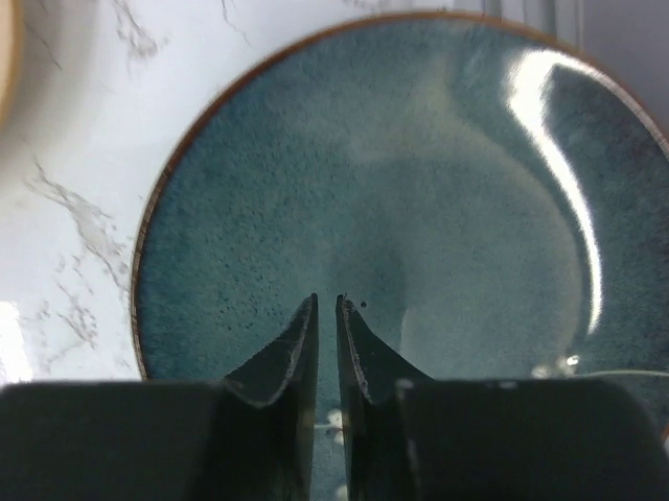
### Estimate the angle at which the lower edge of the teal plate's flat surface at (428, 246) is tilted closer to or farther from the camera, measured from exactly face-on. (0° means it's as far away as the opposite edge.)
8° farther from the camera.

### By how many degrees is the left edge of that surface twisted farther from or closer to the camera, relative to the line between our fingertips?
0°.

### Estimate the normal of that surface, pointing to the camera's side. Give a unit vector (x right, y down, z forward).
(0.01, 0.14, -0.99)

